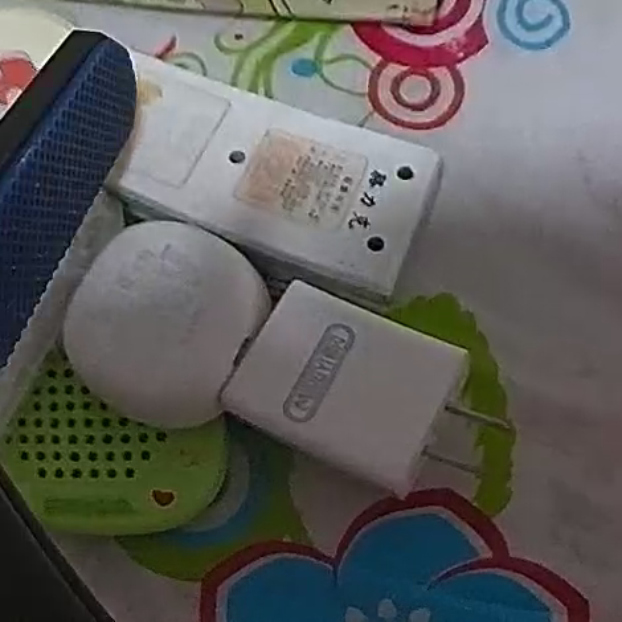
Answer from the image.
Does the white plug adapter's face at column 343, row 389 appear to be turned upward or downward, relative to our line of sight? Upward.
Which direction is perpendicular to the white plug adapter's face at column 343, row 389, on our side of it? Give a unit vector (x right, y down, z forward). x=-0.15, y=-0.32, z=-0.94
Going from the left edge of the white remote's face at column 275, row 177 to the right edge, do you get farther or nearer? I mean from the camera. Nearer.
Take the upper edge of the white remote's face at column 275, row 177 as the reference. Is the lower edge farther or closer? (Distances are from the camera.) Closer.
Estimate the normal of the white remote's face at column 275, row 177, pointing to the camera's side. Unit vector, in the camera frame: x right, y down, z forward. x=-0.11, y=-0.33, z=-0.94
